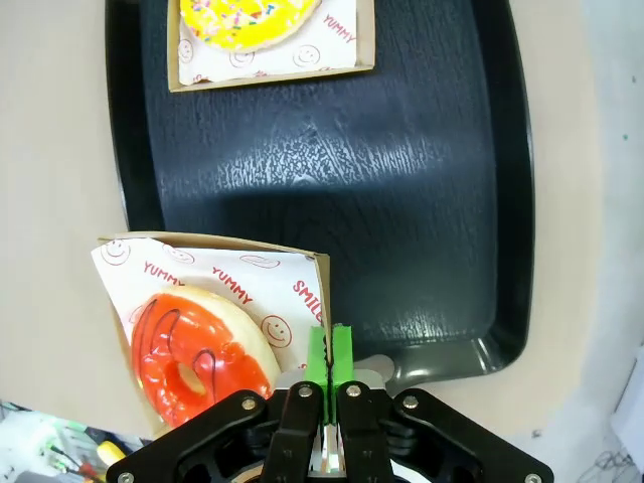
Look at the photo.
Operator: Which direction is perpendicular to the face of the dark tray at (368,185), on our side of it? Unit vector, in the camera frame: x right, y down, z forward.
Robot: [-0.11, 0.25, -0.96]
